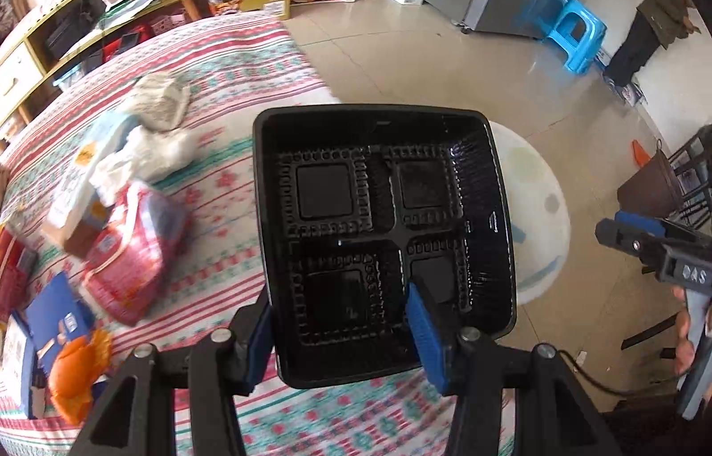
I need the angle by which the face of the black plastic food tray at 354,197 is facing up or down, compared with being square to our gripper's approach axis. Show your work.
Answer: Normal (right, down, forward): [0.18, -0.04, -0.98]
Fingers: [-0.05, -0.31, 0.95]
Result: up by 21 degrees
